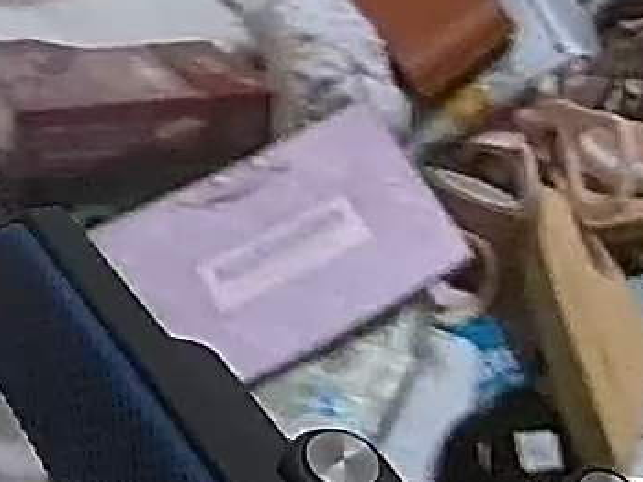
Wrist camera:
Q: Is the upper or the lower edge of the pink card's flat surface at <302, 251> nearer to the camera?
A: Lower.
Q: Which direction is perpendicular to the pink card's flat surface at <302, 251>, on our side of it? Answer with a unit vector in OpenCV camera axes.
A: x=0.02, y=-0.58, z=-0.81
